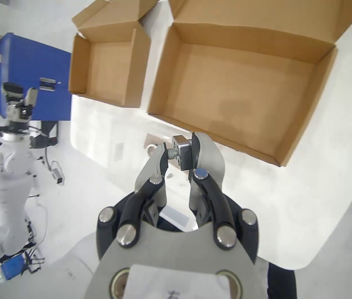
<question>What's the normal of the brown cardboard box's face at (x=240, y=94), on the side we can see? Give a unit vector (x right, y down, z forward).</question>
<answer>x=-0.42, y=0.14, z=-0.90</answer>
